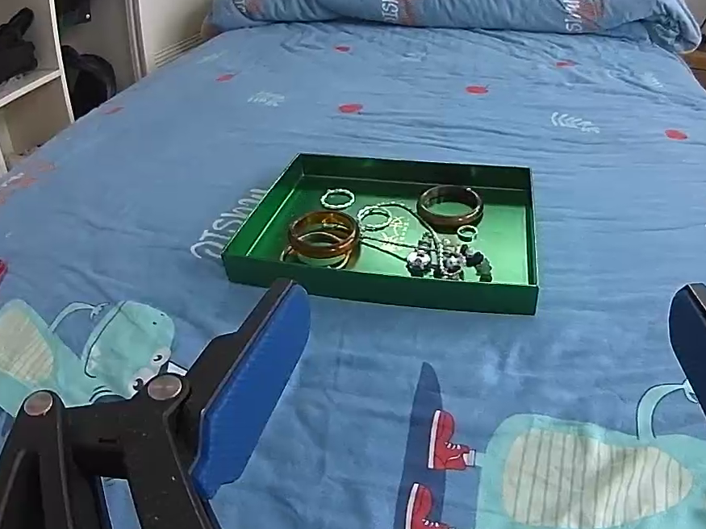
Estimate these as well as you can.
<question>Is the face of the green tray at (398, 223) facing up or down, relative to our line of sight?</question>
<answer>Up</answer>
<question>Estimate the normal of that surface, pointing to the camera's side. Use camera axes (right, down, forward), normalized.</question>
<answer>[-0.10, -0.77, -0.63]</answer>
